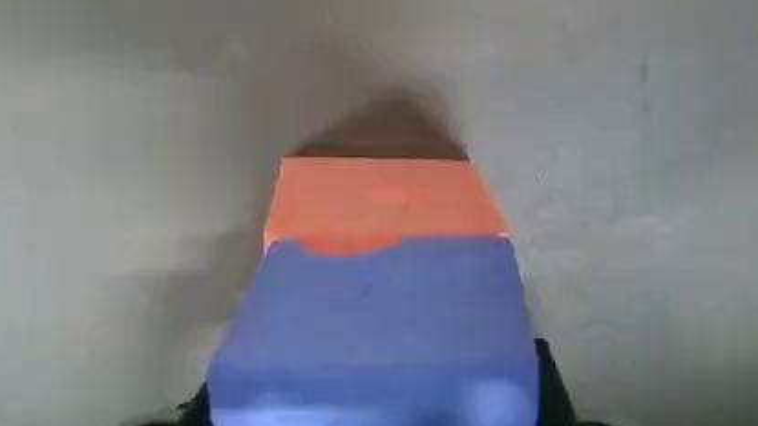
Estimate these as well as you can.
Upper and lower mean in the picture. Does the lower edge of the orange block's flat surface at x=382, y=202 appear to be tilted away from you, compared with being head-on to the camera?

no

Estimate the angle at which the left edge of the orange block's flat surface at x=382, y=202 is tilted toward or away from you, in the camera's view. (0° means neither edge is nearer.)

3° toward me

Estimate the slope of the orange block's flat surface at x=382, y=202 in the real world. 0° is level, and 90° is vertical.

88°

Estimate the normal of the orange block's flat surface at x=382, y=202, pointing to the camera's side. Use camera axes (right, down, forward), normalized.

x=0.02, y=-0.94, z=-0.35

